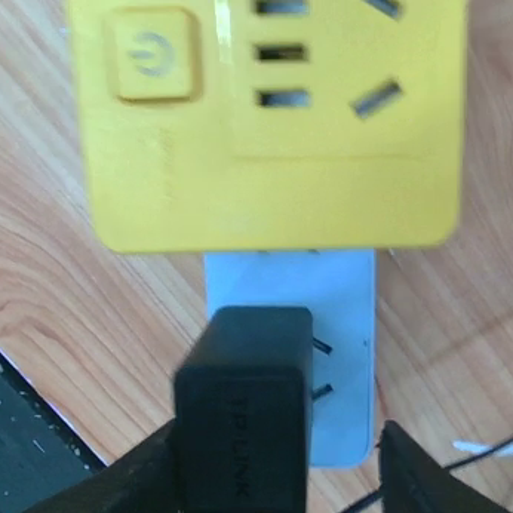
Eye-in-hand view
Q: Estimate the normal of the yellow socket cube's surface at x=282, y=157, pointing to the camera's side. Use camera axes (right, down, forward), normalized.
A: (-0.09, 0.17, -0.98)
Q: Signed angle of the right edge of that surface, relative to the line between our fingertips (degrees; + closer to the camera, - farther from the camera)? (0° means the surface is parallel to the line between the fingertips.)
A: 0
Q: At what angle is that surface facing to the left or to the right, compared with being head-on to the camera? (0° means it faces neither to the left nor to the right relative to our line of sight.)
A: left by 3°
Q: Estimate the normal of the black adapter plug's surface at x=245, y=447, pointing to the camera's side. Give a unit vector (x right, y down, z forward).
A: (-0.14, 0.16, -0.98)
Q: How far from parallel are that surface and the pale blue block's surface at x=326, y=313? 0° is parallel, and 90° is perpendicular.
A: 1°
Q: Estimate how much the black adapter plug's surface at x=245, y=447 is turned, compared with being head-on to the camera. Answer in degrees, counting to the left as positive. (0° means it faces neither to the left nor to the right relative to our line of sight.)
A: 10
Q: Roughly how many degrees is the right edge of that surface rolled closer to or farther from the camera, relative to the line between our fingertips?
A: closer by 3°
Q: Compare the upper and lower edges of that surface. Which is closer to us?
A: upper
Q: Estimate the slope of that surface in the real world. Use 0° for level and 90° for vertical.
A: 1°
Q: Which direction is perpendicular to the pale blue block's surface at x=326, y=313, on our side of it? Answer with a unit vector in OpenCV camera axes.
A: (-0.13, 0.17, -0.98)
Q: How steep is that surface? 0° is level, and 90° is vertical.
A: 2°
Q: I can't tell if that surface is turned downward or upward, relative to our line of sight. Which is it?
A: down
